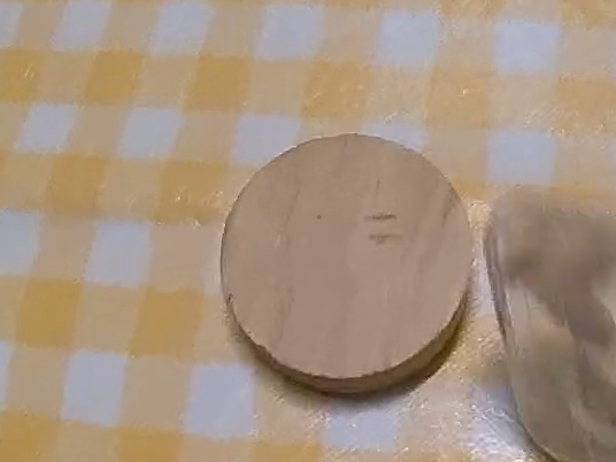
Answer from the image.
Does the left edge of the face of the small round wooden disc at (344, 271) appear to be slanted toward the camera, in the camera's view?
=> Nope
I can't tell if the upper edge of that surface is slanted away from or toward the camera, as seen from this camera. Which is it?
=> Away
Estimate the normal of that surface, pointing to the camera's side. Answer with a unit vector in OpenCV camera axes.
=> [-0.16, -0.41, -0.90]
